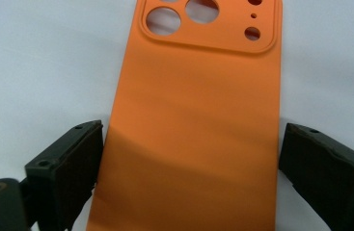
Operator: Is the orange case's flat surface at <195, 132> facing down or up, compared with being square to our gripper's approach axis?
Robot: Up.
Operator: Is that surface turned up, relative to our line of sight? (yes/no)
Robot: Yes.
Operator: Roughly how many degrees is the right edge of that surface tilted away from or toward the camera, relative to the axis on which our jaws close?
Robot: 1° toward.
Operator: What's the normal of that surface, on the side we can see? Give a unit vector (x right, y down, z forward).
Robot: [0.02, -0.23, -0.97]
